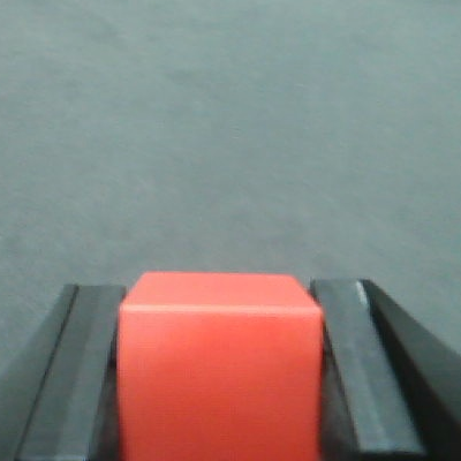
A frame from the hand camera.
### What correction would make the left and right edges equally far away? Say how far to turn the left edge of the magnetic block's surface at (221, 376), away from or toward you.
turn it 3° away from me

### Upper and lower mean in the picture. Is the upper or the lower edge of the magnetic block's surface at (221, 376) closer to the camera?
upper

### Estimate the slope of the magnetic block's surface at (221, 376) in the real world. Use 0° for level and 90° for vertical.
51°

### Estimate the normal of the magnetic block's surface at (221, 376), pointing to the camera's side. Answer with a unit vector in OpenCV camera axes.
[0.06, 0.13, -0.99]

